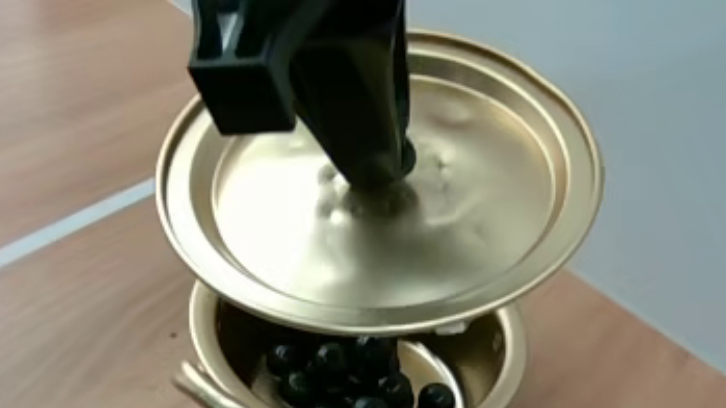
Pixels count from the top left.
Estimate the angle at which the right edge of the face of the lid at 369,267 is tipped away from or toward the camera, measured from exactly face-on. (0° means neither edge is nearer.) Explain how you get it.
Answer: Normal (right, down, forward): (-0.09, -0.72, -0.69)
Result: toward the camera by 7°
